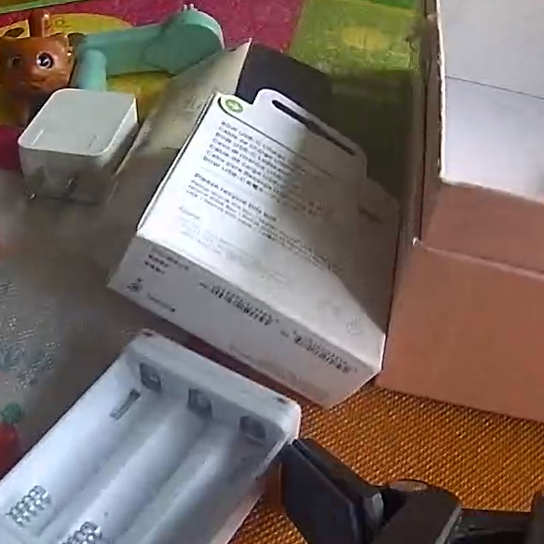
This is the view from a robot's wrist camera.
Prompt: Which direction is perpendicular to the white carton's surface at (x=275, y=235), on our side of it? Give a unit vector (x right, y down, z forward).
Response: [0.38, -0.58, -0.72]

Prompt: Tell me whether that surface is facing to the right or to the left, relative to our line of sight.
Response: Right.

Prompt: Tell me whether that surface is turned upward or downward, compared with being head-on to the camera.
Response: Up.

